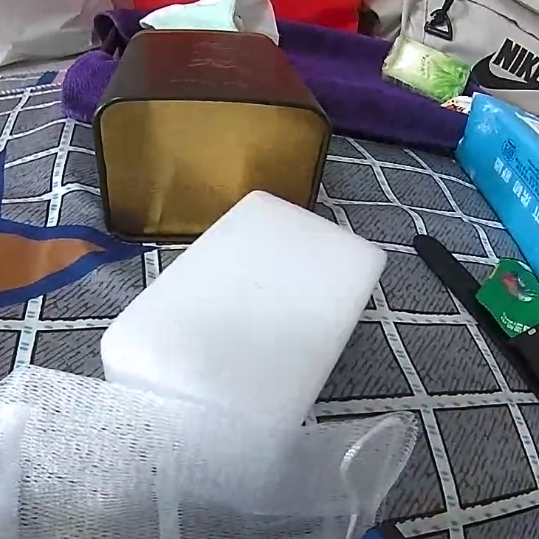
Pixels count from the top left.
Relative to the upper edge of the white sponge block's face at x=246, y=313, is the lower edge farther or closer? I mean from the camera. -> Closer
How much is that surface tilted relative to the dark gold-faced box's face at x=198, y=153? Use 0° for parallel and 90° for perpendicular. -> 87°
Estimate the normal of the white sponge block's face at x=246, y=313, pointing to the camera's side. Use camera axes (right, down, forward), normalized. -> (0.18, -0.70, -0.69)
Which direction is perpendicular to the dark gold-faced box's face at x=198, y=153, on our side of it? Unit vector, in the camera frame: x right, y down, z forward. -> (0.10, 0.68, -0.73)
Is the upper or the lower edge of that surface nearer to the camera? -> The upper edge
